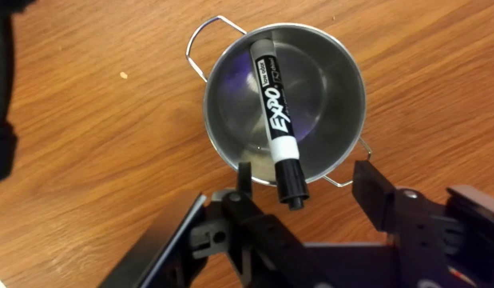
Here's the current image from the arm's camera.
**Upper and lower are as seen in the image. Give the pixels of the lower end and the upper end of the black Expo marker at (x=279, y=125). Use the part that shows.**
(x=296, y=209) and (x=261, y=39)

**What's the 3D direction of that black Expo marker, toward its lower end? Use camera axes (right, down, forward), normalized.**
x=0.17, y=0.95, z=-0.26

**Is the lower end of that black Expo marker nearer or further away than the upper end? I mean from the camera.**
nearer

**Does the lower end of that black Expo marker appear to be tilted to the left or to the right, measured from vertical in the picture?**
to the right

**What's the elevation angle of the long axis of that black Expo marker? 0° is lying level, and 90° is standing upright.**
29°

